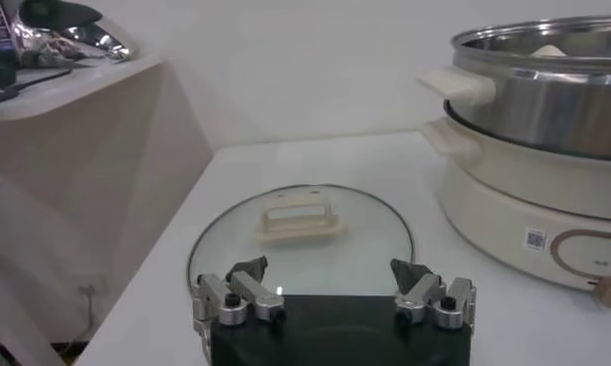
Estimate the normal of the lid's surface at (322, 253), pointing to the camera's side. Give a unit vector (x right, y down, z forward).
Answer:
x=-0.10, y=-0.84, z=-0.53
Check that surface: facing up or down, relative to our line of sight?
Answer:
up
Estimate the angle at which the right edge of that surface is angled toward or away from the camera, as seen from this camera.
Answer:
6 deg toward
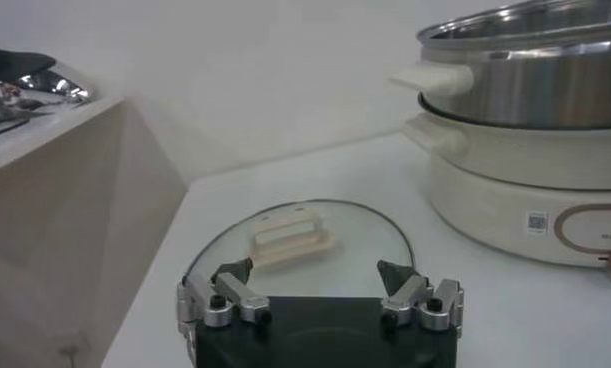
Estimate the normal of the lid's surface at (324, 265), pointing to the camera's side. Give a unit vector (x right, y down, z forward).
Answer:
x=-0.18, y=-0.86, z=-0.49
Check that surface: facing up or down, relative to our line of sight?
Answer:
up
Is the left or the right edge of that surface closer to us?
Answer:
right
